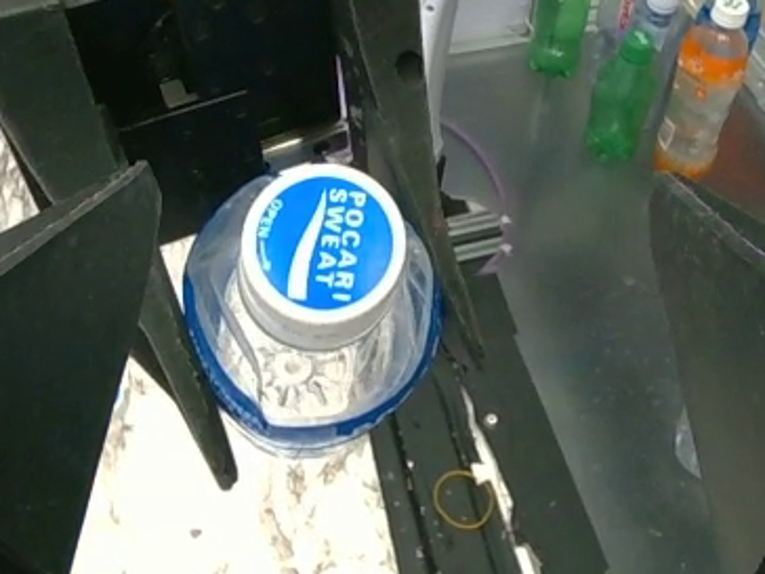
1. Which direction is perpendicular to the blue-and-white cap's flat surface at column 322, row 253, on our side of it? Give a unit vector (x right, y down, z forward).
[0.12, -0.28, -0.95]
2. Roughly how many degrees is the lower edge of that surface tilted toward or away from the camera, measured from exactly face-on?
18 deg toward
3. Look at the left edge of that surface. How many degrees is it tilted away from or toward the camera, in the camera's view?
3 deg toward
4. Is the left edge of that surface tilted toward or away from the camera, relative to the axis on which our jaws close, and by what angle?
10 deg toward
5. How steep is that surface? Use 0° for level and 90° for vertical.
17 deg
